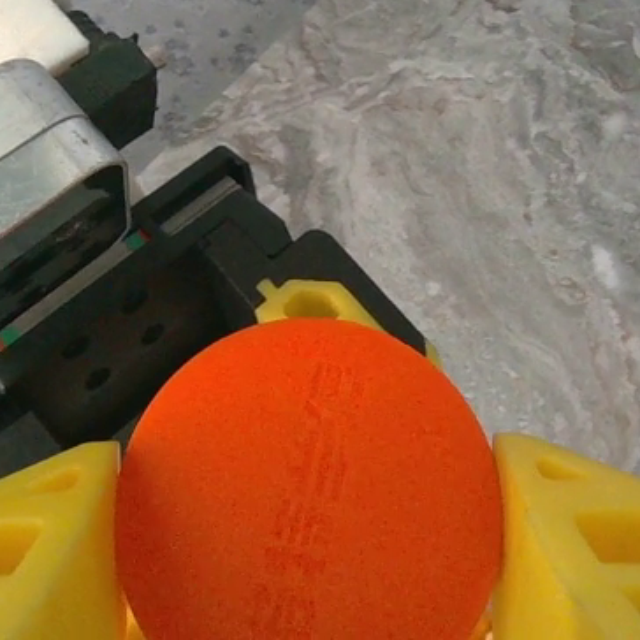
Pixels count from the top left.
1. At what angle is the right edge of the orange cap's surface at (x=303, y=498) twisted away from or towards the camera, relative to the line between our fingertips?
1° towards
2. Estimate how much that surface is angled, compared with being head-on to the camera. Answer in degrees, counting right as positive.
-1
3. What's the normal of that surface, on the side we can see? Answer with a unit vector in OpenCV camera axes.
[0.00, -0.31, -0.95]
